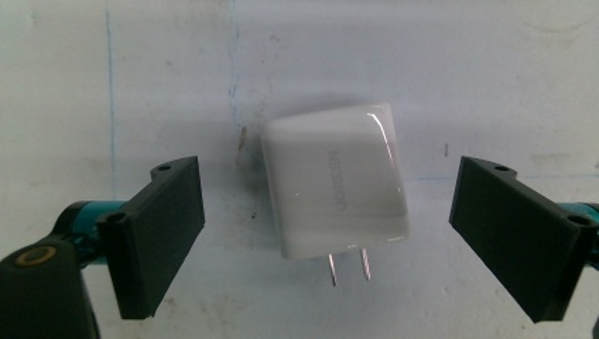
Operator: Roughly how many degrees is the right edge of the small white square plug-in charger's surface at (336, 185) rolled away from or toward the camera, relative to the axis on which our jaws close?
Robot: 1° away from the camera
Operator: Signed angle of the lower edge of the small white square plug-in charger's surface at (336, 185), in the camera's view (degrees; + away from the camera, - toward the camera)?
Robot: 6
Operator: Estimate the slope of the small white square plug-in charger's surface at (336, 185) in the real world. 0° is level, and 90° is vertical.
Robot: 2°
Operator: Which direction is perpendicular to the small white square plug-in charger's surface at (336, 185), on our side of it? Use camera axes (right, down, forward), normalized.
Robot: x=0.01, y=0.04, z=-1.00
